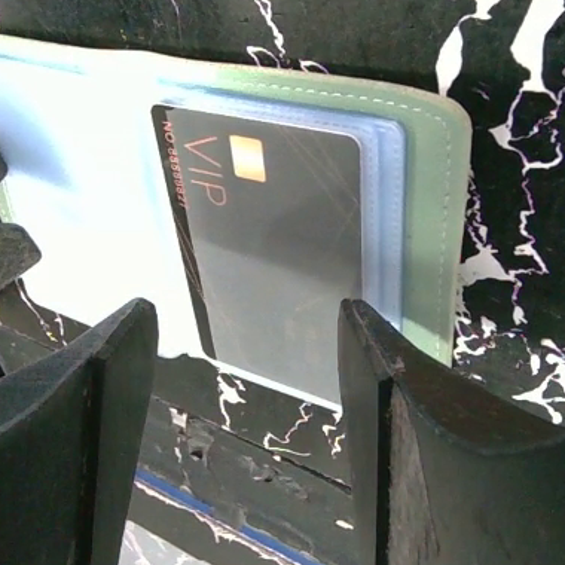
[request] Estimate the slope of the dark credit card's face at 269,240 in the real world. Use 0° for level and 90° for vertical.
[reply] 0°
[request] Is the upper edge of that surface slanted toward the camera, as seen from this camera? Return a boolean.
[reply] True
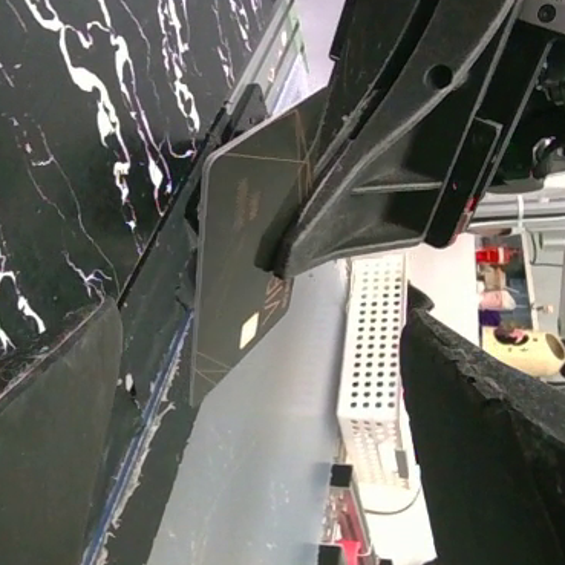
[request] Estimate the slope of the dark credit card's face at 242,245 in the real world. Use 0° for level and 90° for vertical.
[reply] 28°
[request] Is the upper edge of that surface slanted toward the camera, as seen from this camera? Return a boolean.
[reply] True
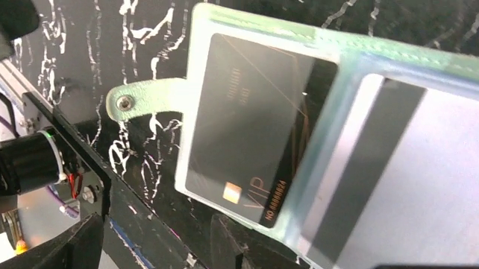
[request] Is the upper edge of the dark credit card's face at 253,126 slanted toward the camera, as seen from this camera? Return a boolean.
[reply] True
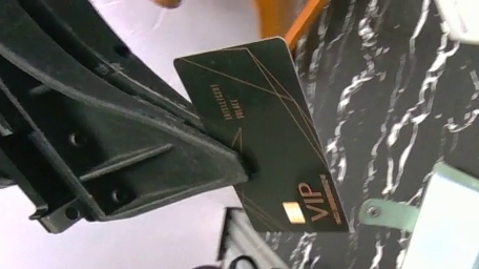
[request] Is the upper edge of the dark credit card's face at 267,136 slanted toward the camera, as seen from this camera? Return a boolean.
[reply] True
